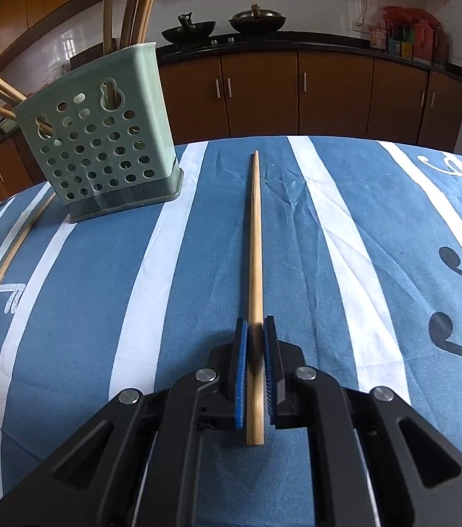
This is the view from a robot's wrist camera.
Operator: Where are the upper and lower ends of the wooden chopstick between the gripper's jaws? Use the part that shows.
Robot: [255, 150] and [255, 445]
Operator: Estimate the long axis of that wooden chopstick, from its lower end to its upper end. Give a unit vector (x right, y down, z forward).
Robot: [0.07, -0.75, 0.66]
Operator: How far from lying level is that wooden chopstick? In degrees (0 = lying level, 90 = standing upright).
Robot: 1 deg
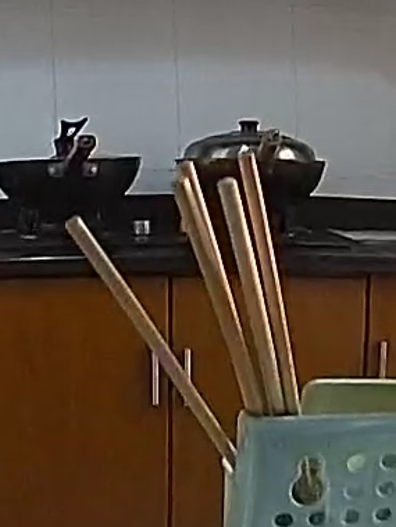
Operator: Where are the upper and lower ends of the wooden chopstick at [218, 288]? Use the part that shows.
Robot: [178, 163] and [256, 414]
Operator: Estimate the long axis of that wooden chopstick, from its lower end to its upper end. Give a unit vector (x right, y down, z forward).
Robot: [-0.27, -0.85, -0.46]
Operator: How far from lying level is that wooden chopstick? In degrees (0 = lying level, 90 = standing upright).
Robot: 61 deg
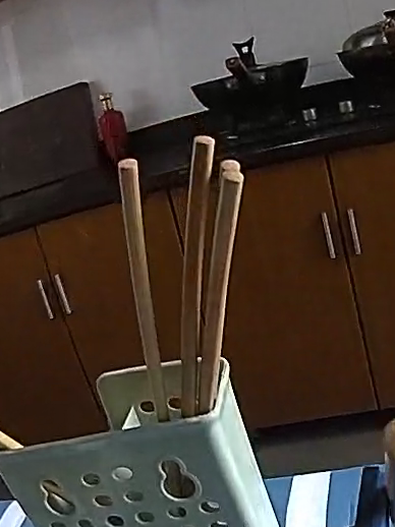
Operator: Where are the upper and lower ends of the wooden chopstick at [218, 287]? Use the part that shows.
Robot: [234, 161] and [206, 414]
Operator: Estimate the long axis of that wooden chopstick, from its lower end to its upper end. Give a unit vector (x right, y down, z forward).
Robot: [0.07, -0.81, -0.58]
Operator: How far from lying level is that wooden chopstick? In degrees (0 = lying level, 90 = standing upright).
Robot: 62 deg
